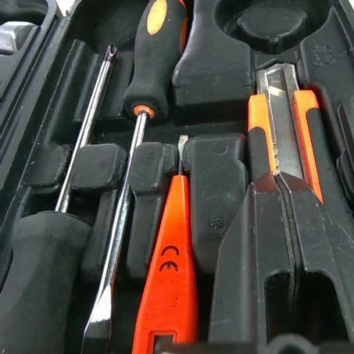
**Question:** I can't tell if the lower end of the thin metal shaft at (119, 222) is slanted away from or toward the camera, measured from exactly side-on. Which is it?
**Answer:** toward the camera

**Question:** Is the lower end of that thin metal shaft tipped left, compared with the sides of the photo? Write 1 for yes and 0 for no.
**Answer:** 1

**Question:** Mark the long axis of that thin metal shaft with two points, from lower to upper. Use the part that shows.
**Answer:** (94, 351) and (141, 111)

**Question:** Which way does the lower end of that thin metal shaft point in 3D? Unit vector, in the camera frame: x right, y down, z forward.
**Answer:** [-0.09, 0.87, -0.49]

